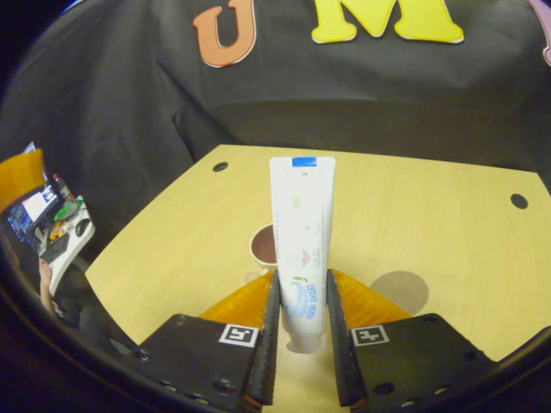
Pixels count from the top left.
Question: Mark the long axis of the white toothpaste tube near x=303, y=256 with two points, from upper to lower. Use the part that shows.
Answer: x=302, y=156 and x=306, y=352

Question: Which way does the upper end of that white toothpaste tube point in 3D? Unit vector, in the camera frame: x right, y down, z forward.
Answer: (-0.02, -0.99, -0.16)

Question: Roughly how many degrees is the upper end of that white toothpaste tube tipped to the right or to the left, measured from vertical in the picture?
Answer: 1° left

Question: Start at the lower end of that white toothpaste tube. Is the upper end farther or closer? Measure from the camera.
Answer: closer

